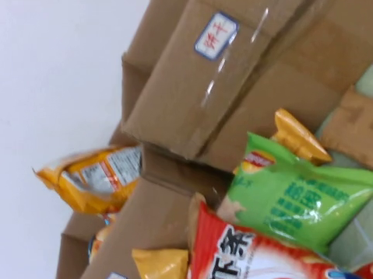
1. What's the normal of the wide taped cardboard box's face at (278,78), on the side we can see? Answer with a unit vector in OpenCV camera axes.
(0.23, 0.57, -0.79)
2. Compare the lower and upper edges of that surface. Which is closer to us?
The upper edge
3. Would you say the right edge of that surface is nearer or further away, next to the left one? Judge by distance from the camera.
Further away
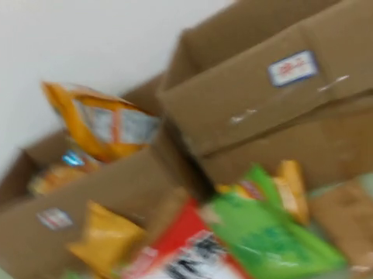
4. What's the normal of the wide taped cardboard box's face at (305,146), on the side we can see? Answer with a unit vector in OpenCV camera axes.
(-0.03, 0.61, -0.79)
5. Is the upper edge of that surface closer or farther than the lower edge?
Closer
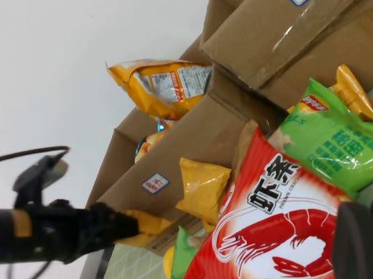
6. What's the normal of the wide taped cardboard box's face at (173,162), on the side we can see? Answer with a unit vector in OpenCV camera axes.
(-0.03, 0.62, -0.78)
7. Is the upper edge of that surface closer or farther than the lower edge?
Closer
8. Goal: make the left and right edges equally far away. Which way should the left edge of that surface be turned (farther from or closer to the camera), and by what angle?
Turn it 4° closer to the camera
